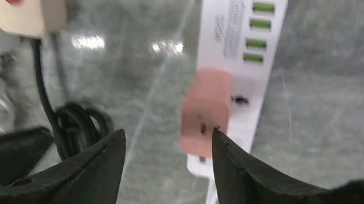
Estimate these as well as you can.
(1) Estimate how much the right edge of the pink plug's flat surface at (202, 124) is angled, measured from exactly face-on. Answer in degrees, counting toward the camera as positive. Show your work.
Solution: Normal (right, down, forward): x=-0.19, y=0.45, z=-0.87
Result: 8
